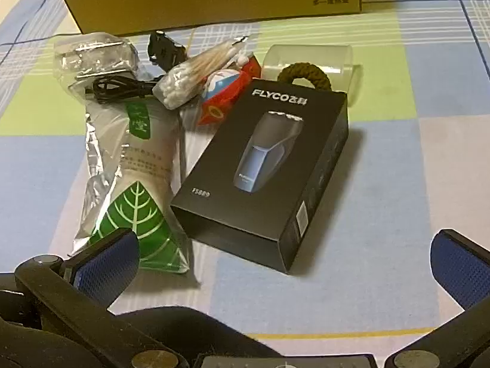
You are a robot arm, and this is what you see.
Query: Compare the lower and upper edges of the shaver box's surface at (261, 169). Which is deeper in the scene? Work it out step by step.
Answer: Normal (right, down, forward): (-0.19, -0.56, -0.81)
Result: the upper edge
